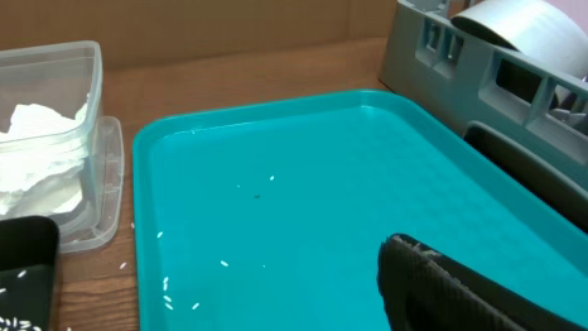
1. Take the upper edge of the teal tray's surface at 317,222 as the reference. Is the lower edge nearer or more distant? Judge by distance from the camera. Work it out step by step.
Normal (right, down, forward): (0.06, -0.78, -0.62)
Result: nearer
